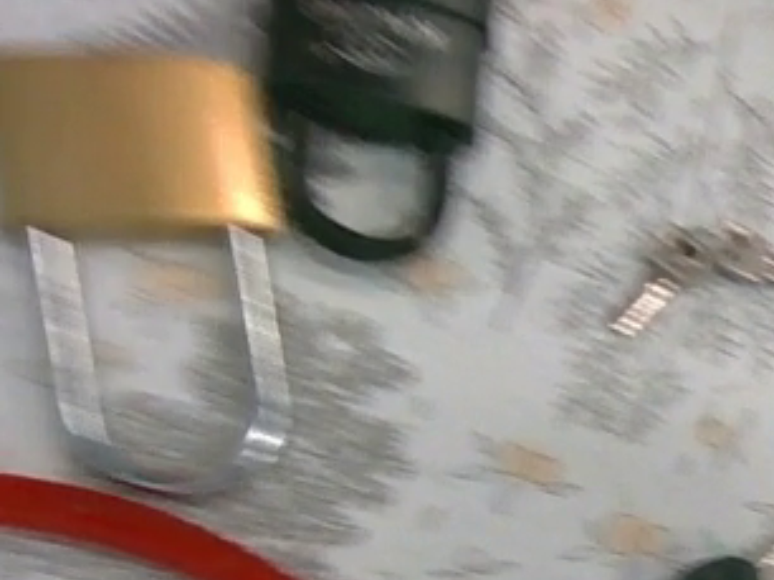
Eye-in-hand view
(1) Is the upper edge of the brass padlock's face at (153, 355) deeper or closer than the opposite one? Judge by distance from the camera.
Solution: Deeper
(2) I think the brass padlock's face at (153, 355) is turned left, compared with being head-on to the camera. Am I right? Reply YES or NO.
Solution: YES
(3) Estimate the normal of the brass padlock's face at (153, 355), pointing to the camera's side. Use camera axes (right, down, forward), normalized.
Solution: (-0.09, -0.37, -0.92)
